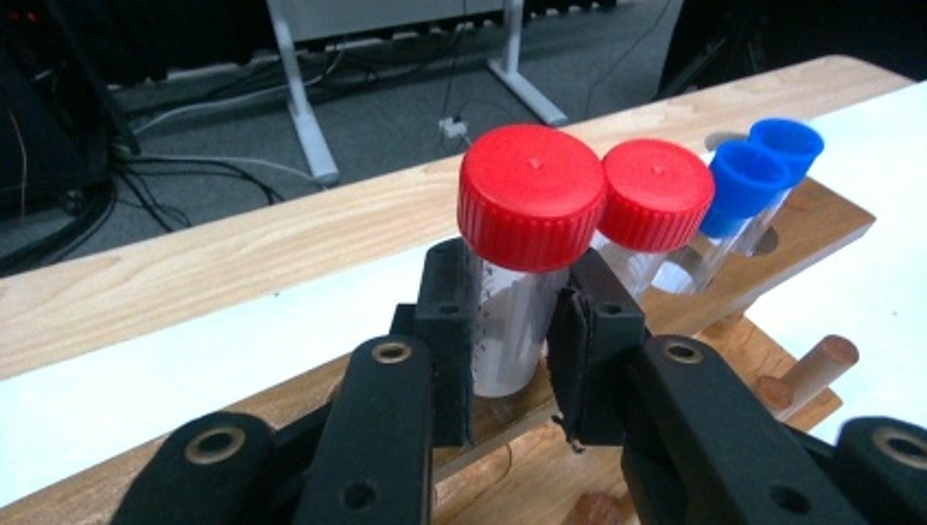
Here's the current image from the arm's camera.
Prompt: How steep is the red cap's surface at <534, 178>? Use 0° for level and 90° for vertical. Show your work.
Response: Normal (right, down, forward): (0.04, -0.60, -0.80)
Up: (-0.04, -0.72, -0.70)
Result: 10°

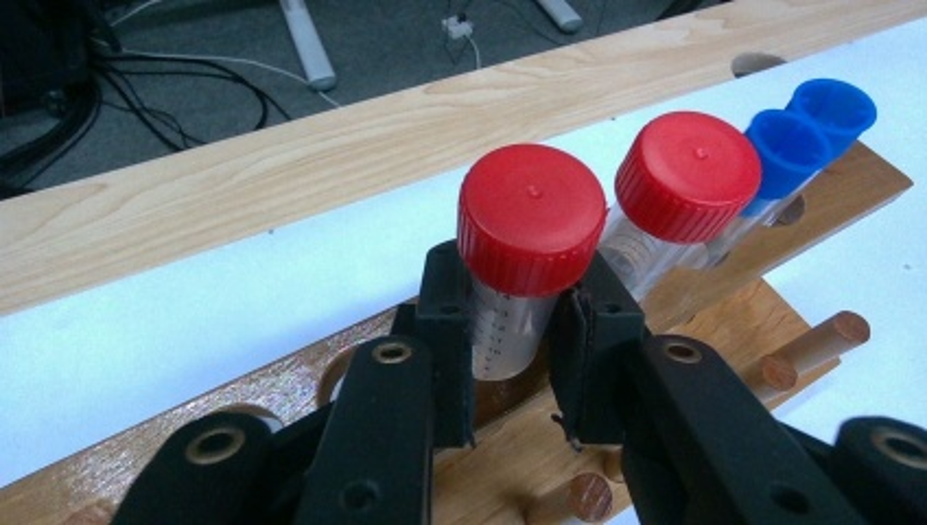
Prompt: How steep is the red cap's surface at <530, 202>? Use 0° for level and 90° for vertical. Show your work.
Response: Normal (right, down, forward): (0.00, -0.49, -0.87)
Up: (0.04, -0.54, -0.84)
Result: 4°

